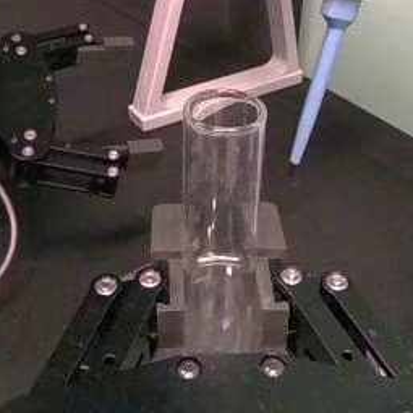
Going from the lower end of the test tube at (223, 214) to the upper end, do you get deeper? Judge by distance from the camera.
nope
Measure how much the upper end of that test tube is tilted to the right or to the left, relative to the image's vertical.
right by 1°
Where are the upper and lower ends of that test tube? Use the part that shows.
(225, 89) and (220, 353)
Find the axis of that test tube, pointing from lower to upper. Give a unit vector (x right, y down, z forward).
[0.02, -0.90, -0.45]
